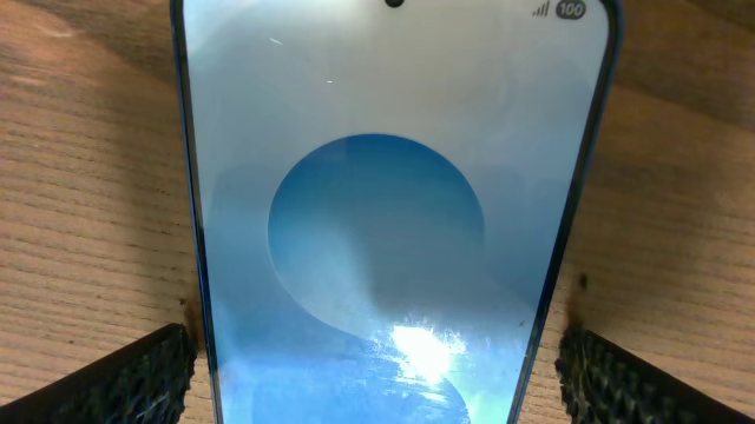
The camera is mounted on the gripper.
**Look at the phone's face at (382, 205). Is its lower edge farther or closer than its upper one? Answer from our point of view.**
Farther.

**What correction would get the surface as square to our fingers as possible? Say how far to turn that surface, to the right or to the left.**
0°.

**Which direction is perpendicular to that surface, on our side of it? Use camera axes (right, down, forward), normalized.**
(-0.01, 0.35, -0.94)

